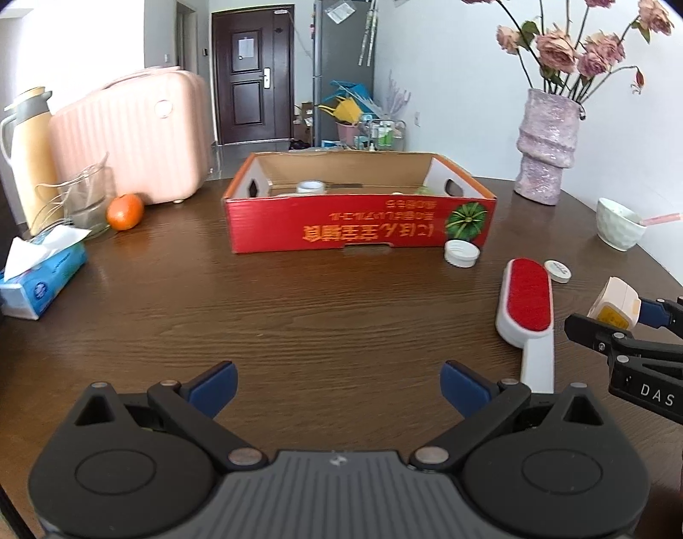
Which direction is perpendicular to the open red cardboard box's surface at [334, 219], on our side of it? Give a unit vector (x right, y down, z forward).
[0.10, 0.60, -0.79]
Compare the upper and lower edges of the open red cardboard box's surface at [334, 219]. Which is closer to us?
The upper edge.
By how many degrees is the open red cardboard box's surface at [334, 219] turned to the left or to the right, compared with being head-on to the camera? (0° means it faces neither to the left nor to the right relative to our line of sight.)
To the right by 5 deg.
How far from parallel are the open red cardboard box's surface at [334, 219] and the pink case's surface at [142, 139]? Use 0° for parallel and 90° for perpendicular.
6 deg.
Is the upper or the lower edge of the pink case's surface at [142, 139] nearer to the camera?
The upper edge.
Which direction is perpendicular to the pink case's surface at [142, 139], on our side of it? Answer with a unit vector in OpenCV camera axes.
[0.20, 0.57, -0.80]
